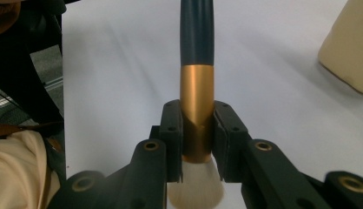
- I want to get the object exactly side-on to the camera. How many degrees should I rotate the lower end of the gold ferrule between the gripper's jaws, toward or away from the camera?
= Turn it toward the camera by 12 degrees.
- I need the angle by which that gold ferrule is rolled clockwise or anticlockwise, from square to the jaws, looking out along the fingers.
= Anticlockwise by 3 degrees.
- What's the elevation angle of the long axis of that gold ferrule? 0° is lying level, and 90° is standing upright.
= 43 degrees.
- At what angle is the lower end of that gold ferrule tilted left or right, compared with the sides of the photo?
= Right by 2 degrees.
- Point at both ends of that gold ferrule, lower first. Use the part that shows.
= [198, 162] and [195, 65]
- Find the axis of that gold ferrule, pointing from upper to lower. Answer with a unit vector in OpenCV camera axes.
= x=0.04, y=0.99, z=0.14
